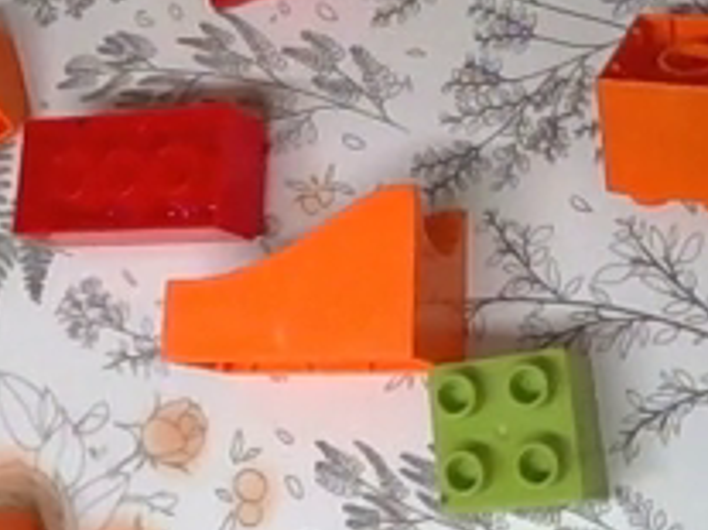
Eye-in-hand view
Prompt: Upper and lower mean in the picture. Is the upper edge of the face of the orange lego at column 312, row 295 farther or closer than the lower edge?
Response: Farther

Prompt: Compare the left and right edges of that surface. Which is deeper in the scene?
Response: The left edge

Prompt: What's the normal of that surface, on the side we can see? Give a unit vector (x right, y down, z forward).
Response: x=-0.43, y=-0.15, z=-0.89

